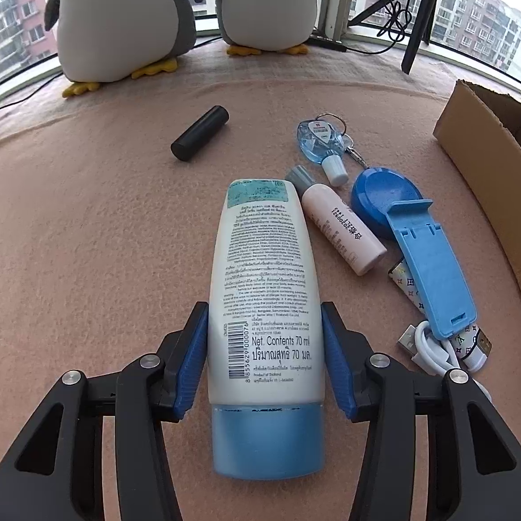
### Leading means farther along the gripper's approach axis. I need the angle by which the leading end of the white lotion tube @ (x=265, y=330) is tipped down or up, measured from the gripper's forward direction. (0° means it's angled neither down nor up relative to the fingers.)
42 deg up

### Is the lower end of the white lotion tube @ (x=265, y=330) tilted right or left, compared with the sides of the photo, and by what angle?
1 deg right

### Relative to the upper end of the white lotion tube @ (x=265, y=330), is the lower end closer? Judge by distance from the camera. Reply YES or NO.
YES

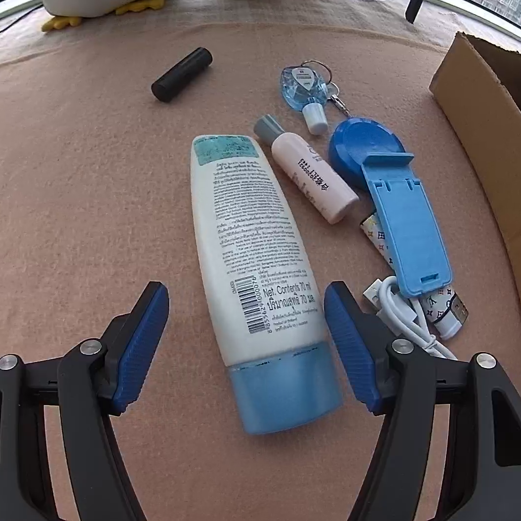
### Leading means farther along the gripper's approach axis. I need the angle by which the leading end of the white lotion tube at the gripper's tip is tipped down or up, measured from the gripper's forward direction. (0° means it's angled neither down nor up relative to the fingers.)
46 deg up

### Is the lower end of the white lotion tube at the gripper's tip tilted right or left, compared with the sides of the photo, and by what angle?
15 deg right

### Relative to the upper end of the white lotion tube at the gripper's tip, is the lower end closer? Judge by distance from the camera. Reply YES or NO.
YES

